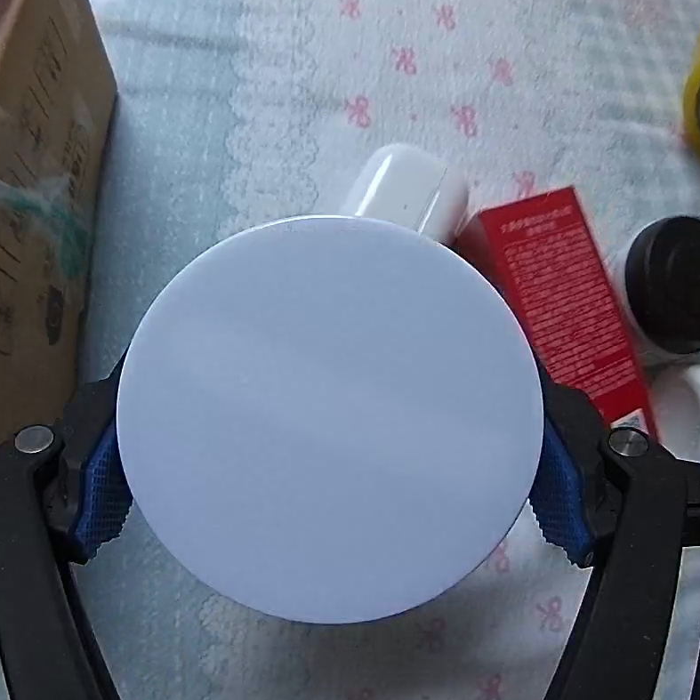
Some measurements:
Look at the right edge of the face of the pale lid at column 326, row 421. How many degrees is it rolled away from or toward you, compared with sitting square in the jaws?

3° toward

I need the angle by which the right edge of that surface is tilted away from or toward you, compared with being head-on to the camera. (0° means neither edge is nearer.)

3° toward

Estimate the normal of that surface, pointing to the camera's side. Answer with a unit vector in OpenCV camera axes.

(-0.01, -0.08, -1.00)

